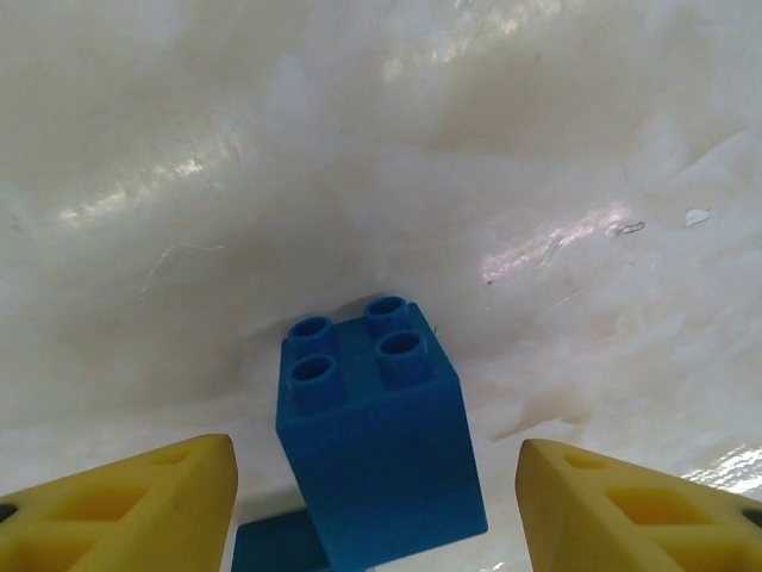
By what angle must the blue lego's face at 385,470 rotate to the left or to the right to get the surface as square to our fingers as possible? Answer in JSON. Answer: {"turn": "left", "degrees": 9}
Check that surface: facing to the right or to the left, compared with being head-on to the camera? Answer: right
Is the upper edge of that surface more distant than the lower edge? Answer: no
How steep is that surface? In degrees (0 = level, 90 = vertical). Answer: 1°
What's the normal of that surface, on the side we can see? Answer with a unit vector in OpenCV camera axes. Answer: [0.16, 0.35, -0.92]
